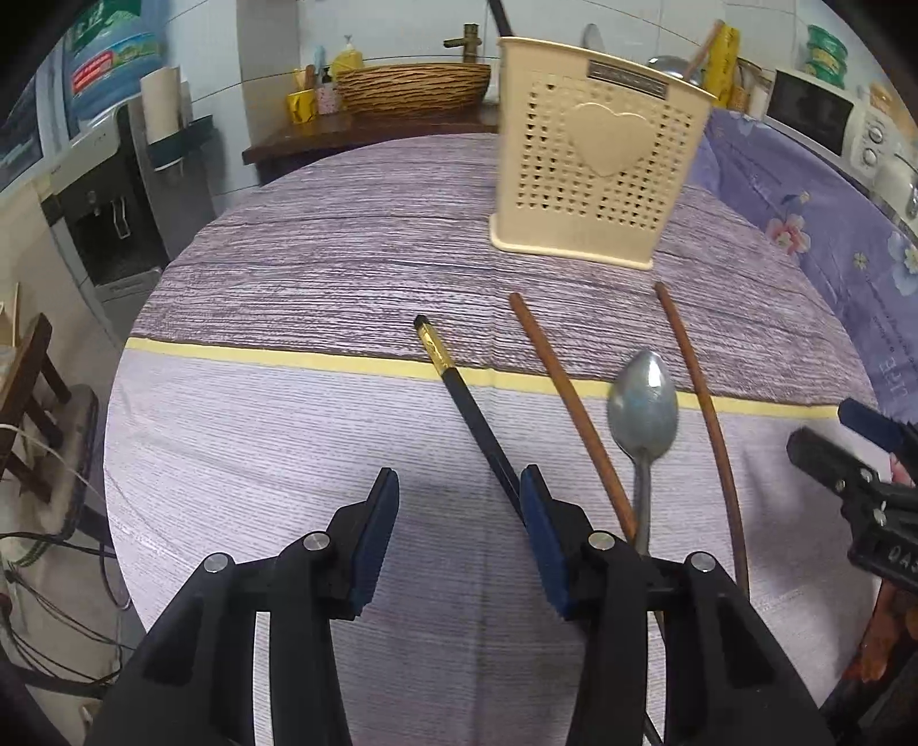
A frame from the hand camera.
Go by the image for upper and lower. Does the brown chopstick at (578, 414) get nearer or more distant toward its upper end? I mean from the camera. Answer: More distant
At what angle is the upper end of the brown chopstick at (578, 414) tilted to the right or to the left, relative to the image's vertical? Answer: Left by 27°
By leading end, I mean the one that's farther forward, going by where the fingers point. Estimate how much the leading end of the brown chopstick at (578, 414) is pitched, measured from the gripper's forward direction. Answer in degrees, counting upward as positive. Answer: 39
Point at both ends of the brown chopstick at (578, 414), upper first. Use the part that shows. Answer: (511, 293) and (636, 539)
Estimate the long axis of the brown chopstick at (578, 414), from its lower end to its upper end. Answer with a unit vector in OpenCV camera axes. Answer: x=-0.27, y=-0.76, z=0.59
